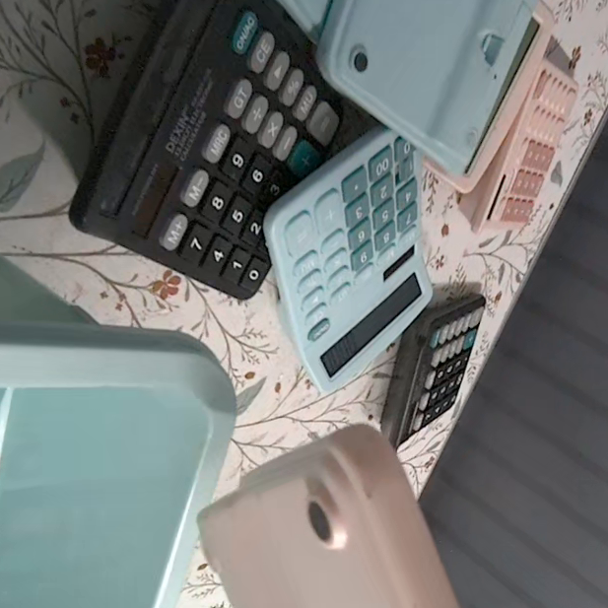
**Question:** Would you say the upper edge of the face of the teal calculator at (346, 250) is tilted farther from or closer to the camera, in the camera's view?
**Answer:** closer to the camera

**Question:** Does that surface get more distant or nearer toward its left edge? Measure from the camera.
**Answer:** nearer

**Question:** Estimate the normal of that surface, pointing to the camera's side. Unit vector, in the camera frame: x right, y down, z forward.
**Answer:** (0.67, 0.50, -0.55)

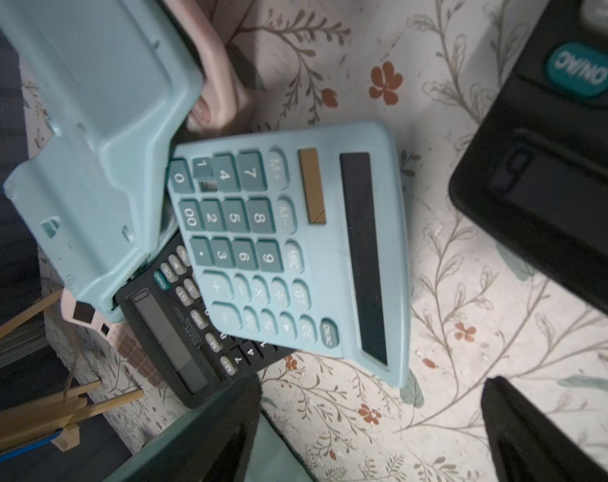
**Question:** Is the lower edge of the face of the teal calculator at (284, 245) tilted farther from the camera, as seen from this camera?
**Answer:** yes

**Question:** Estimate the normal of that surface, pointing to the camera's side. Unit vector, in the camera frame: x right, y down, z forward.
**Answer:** (-0.55, 0.35, -0.76)

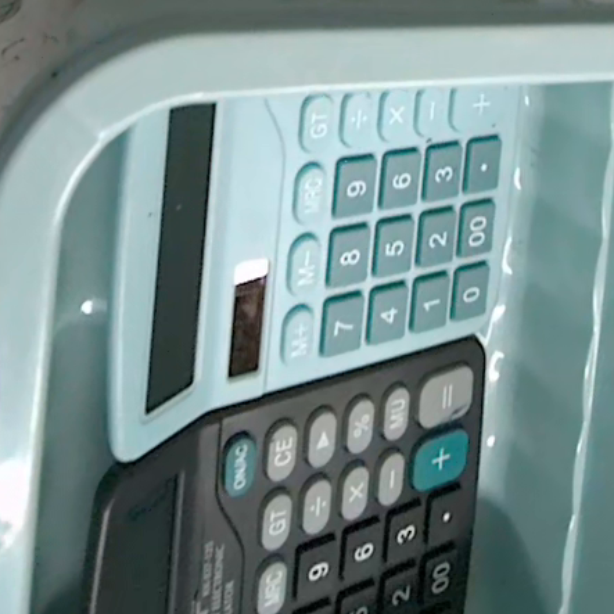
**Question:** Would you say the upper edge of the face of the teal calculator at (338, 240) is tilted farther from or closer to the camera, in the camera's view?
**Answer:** closer to the camera

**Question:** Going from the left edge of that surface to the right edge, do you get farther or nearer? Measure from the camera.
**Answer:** farther

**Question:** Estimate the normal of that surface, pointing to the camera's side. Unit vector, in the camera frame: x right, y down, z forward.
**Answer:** (0.49, 0.44, -0.75)

